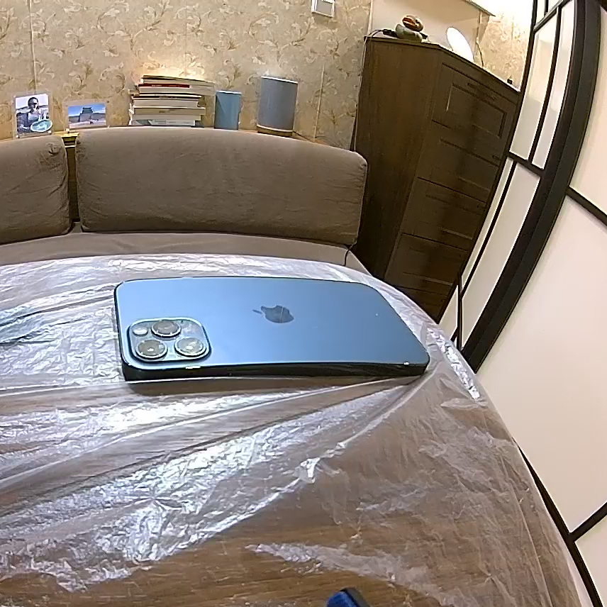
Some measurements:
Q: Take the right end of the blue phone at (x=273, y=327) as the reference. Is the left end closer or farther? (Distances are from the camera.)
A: Closer
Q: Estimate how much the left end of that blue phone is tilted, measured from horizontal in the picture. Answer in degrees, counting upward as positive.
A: 3
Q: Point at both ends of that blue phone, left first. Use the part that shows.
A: (x=115, y=327) and (x=428, y=341)
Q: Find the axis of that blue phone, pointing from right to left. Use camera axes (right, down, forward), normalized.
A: [-0.93, -0.05, -0.37]
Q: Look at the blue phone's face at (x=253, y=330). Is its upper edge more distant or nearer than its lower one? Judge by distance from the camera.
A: More distant
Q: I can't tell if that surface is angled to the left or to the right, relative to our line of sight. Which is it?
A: Right
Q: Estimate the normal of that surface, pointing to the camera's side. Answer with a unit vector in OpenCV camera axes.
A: [0.23, -0.84, -0.49]
